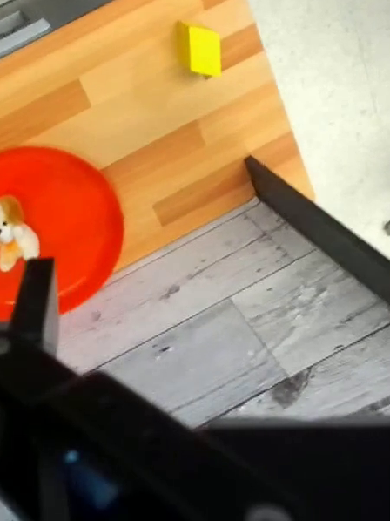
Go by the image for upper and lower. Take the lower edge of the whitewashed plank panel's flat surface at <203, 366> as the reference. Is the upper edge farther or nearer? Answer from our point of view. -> Farther.
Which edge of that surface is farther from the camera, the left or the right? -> Left.
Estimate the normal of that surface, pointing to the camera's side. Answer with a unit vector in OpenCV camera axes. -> (-0.32, -0.75, -0.58)
